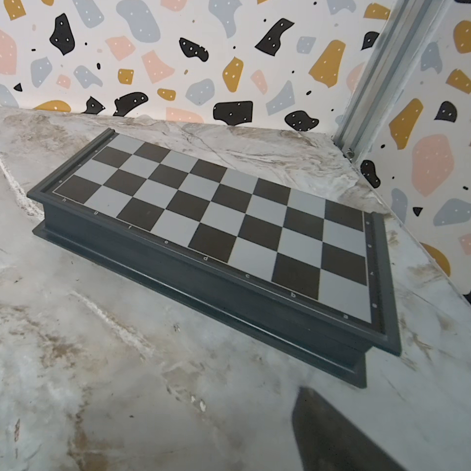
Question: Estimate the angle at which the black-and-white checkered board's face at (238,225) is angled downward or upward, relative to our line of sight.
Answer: upward by 51 degrees

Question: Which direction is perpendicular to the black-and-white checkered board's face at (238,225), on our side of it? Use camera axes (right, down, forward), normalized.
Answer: (0.26, -0.73, -0.63)

